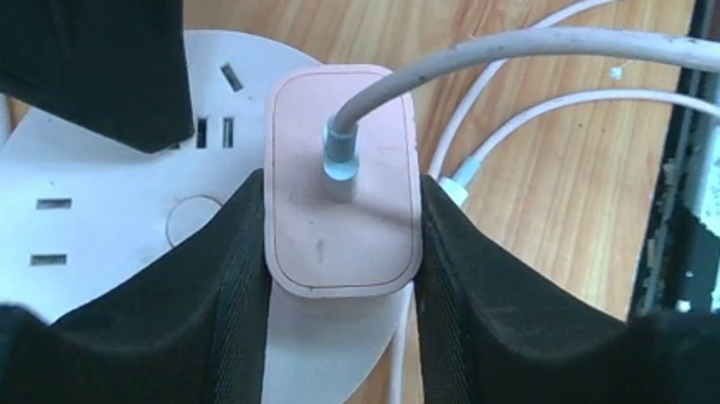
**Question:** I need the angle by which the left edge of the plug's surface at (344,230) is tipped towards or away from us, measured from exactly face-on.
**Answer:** 0 deg

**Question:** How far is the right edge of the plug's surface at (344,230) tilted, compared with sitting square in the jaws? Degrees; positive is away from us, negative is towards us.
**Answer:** 1

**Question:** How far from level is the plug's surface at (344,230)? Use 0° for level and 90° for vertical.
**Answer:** 6 deg

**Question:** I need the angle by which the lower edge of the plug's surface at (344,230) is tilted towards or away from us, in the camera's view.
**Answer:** towards by 4 deg

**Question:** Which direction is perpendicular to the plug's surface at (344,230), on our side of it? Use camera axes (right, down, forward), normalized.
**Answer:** x=0.03, y=-0.12, z=-0.99

